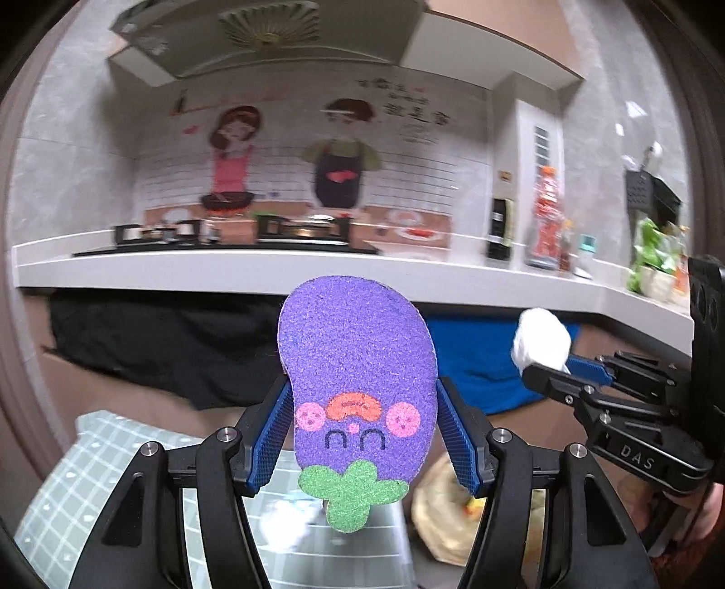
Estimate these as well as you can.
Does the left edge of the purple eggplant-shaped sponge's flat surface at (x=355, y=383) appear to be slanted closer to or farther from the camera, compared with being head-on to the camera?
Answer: Closer
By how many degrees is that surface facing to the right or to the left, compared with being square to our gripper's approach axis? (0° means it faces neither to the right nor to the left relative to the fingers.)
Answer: 12° right
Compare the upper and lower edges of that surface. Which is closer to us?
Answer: Lower
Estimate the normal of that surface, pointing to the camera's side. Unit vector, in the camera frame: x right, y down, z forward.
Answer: [0.17, -0.46, -0.87]
